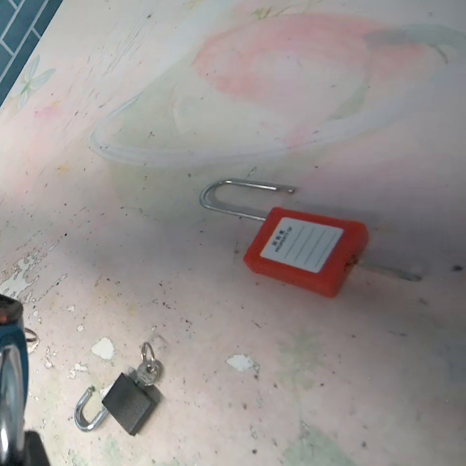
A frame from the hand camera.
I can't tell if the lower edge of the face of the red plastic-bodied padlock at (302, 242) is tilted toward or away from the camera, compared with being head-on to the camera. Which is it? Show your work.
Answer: Normal (right, down, forward): (-0.29, -0.44, -0.85)
Result: Toward.
